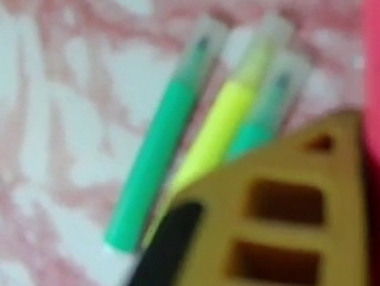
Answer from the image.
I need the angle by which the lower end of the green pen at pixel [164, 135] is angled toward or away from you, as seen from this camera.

Away from me by 6°.

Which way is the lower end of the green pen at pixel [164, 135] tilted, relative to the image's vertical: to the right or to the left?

To the left.

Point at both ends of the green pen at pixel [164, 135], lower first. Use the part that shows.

[117, 249] and [216, 19]

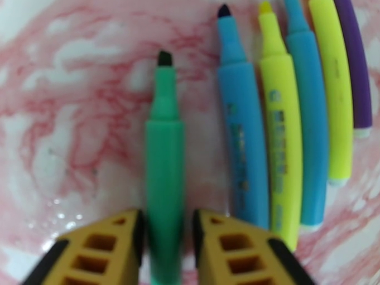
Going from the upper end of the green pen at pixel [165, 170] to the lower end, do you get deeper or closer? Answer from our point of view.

Deeper.

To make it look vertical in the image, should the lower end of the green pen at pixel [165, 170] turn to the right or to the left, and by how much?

0°.

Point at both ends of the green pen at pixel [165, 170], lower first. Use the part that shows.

[166, 284] and [166, 51]

